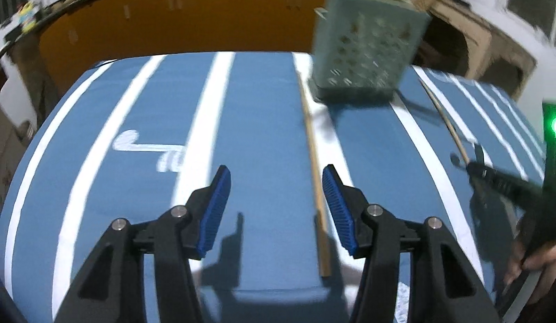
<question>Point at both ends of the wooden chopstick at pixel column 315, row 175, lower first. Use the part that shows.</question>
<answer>column 326, row 276 and column 299, row 72</answer>
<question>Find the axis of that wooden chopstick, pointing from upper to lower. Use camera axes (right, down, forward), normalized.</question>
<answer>x=0.01, y=0.82, z=-0.58</answer>
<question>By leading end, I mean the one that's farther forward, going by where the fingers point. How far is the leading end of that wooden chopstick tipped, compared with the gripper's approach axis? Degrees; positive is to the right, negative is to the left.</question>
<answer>0</answer>
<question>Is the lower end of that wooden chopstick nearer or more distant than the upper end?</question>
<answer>nearer</answer>
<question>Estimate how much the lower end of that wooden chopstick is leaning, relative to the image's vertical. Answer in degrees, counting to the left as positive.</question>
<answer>-8</answer>
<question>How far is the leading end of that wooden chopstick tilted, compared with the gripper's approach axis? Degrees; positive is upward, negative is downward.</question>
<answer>28</answer>
